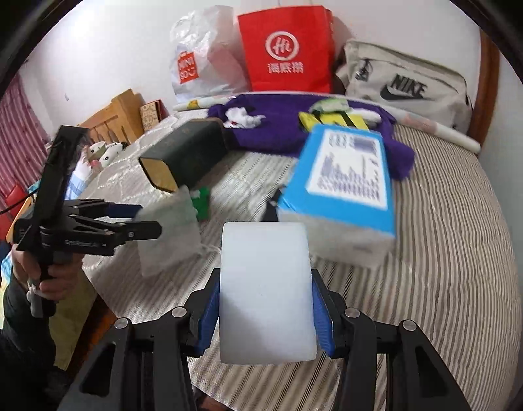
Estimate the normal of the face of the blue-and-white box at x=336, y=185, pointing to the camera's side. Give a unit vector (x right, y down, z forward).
[-0.16, -0.68, -0.71]
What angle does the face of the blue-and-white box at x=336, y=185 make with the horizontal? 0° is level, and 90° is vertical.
1°
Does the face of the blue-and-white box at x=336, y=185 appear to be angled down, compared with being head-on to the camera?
no
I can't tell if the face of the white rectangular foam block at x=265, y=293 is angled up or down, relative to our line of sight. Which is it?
up
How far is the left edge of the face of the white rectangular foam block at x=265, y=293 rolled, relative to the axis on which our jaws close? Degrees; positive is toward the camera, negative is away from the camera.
0
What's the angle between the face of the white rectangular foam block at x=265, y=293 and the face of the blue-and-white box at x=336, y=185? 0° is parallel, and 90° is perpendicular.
12°
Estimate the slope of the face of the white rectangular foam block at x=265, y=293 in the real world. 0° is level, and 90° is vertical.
11°
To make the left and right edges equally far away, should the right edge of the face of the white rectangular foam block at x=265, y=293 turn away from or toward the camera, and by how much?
0°
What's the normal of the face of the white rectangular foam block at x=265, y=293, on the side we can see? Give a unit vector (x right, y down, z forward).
[-0.02, -0.57, -0.82]
